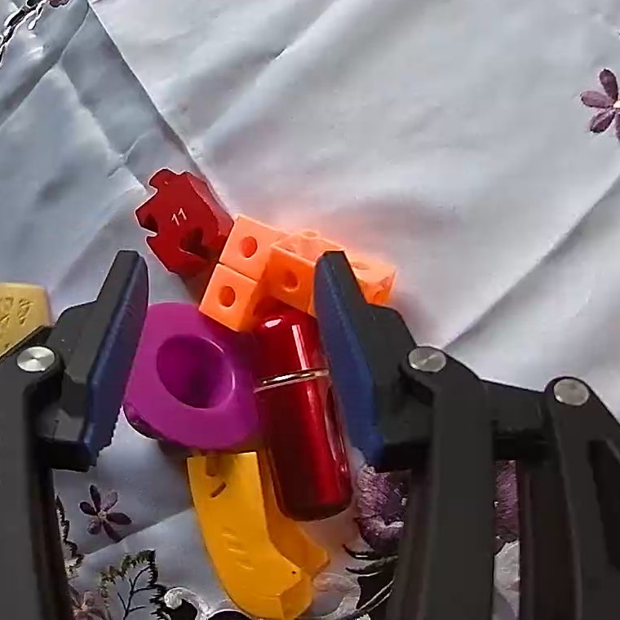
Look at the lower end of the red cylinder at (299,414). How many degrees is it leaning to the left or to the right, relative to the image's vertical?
To the right by 10°.
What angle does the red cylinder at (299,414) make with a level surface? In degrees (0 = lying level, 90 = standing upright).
4°.
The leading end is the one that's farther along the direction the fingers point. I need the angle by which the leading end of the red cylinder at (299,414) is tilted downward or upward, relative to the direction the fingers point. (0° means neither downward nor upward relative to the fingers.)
Upward by 40°.
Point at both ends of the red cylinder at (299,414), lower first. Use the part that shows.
(317,519) and (280,306)
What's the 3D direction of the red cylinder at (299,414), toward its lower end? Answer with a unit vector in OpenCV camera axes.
x=0.20, y=0.95, z=-0.22
